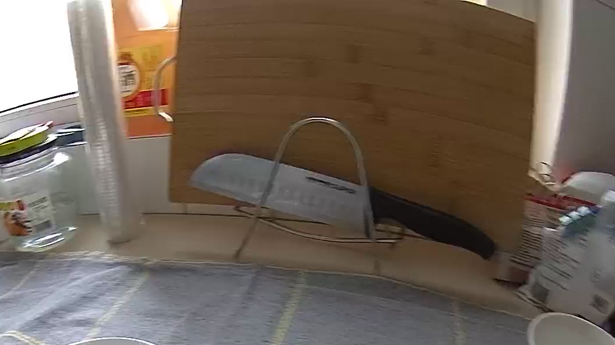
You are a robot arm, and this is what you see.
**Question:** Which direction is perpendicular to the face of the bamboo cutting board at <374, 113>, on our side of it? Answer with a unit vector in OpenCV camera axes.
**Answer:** [-0.13, -0.04, -0.99]

